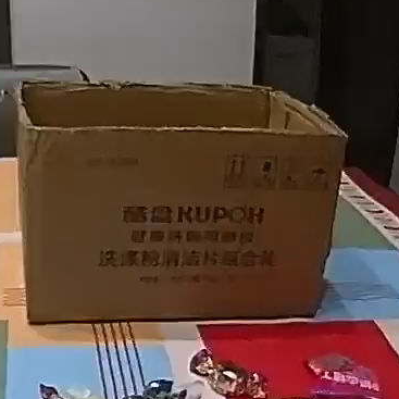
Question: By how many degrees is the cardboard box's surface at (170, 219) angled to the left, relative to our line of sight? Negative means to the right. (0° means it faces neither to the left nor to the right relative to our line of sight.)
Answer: -14

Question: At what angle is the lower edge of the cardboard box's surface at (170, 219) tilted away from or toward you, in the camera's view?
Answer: 24 degrees away

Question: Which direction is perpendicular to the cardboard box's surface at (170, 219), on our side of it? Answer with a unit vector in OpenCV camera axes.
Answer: [0.26, 0.37, -0.89]

